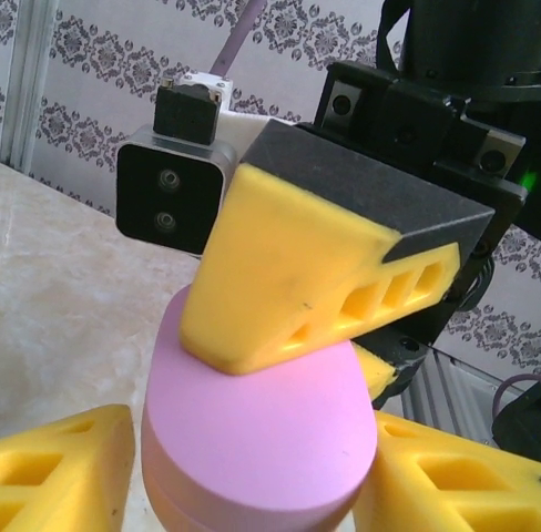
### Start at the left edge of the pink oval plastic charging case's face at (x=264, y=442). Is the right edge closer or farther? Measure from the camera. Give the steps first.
Normal (right, down, forward): x=0.17, y=-0.82, z=-0.55
Result: Farther

